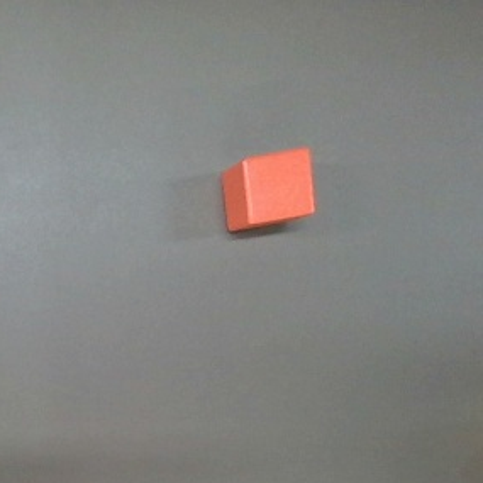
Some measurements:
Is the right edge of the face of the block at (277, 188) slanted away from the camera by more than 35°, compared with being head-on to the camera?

No

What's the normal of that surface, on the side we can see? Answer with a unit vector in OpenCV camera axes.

(0.34, -0.05, -0.94)

